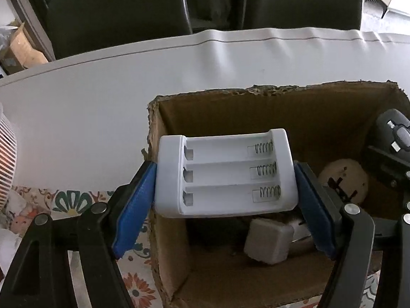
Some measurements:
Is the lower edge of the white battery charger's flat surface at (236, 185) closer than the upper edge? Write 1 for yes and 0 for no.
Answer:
1
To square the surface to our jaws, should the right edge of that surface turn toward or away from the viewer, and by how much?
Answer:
turn it away from the viewer by 8°
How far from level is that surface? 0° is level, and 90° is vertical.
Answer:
10°
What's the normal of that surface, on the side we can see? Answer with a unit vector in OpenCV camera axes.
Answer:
(-0.20, -0.43, -0.88)
